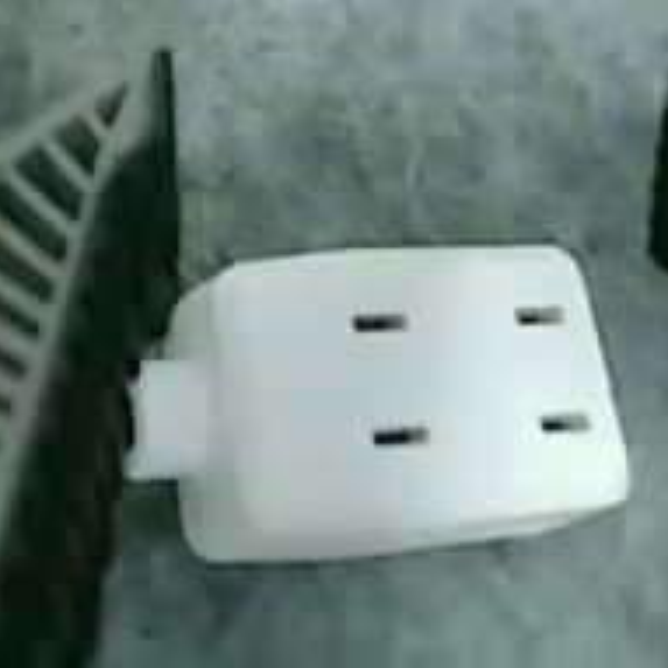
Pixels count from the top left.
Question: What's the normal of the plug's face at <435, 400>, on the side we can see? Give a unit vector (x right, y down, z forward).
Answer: [0.47, -0.26, -0.85]

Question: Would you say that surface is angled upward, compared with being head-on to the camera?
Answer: Yep.

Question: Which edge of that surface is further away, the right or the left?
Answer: Right.

